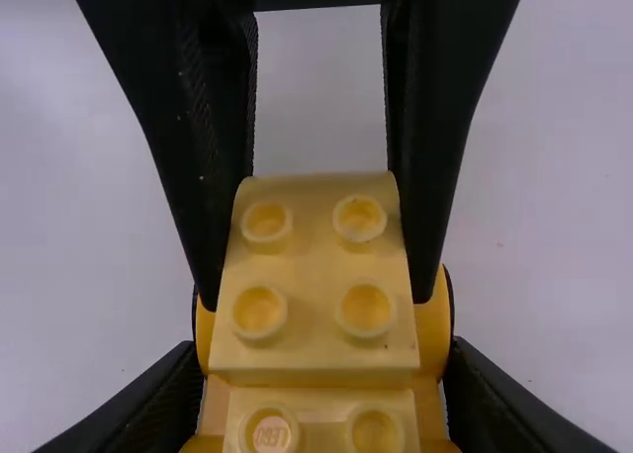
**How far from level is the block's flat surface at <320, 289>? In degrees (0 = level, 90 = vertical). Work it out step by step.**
Normal (right, down, forward): [-0.08, -0.49, -0.87]
Up: [-0.01, -0.55, -0.83]
Result: 6°

